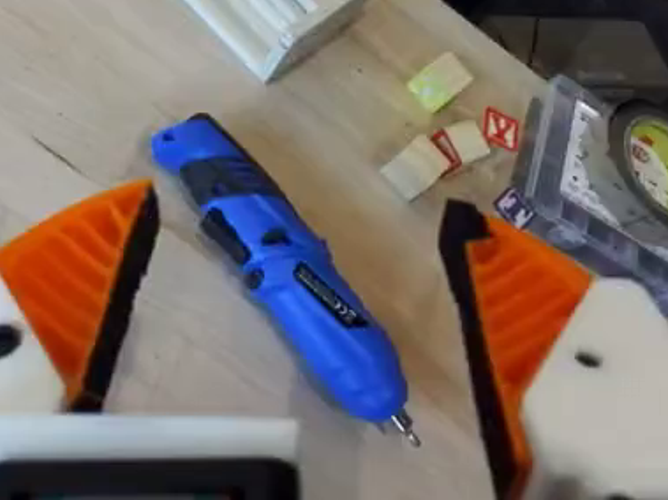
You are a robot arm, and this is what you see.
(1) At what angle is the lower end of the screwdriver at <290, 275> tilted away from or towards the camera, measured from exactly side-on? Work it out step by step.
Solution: Ends: lower <415, 443>; upper <174, 119>
Axis, upper to lower (right, down, forward): (0.61, 0.80, -0.03)
Result: 2 degrees towards.
